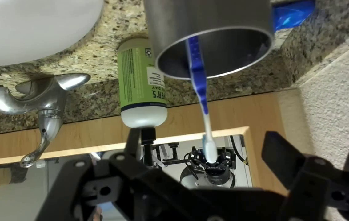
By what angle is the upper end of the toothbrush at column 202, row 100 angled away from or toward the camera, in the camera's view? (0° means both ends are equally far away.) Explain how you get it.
Ends: upper column 191, row 37; lower column 213, row 163
Axis, lower to upper (right, down, forward): [-0.20, -0.94, -0.27]
Result: 16° toward
